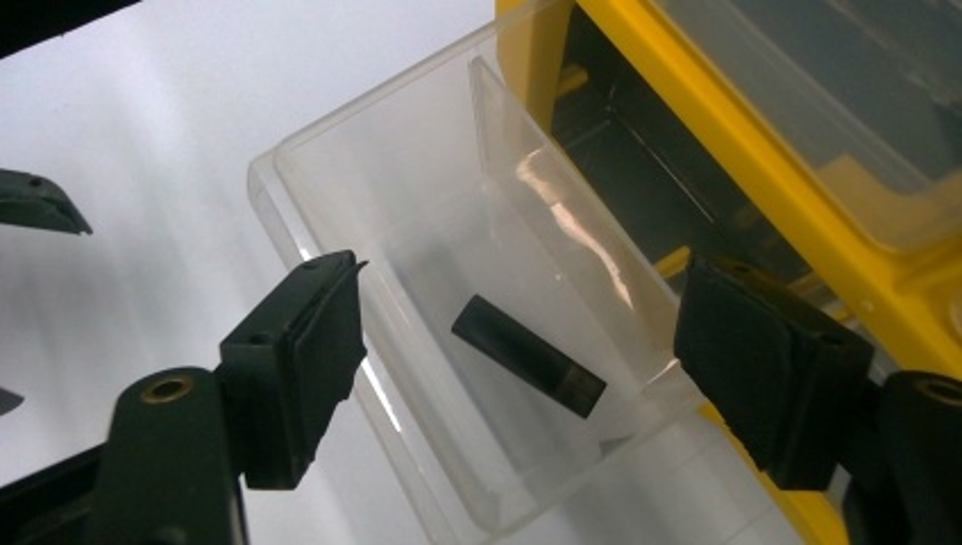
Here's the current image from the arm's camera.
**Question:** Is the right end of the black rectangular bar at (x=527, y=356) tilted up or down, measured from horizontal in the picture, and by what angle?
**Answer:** 34 deg down

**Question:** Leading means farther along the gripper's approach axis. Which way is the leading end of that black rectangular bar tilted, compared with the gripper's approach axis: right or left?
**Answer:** left

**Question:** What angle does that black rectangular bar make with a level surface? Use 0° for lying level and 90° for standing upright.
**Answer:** 0 deg

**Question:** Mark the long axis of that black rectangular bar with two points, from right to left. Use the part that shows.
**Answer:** (x=595, y=403) and (x=462, y=311)

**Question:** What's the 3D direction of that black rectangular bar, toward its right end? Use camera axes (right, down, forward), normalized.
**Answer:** (0.82, 0.54, -0.20)

